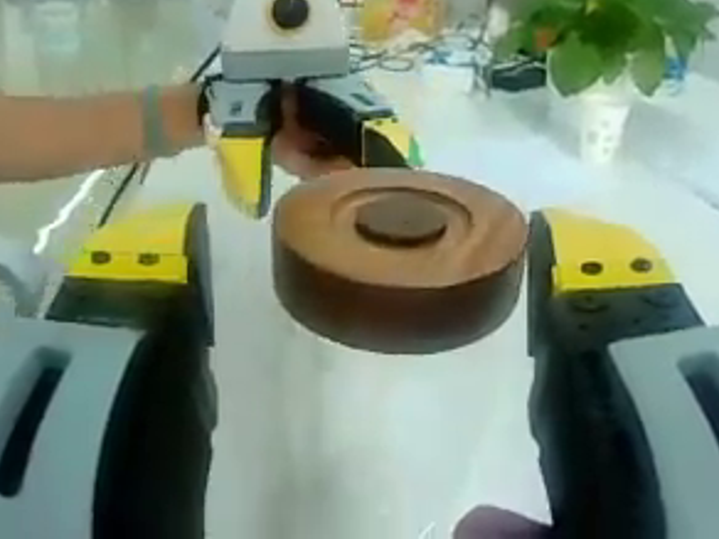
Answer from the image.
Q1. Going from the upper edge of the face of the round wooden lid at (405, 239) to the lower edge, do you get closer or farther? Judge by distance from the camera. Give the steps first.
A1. Normal (right, down, forward): (0.05, -0.79, -0.61)
Result: closer

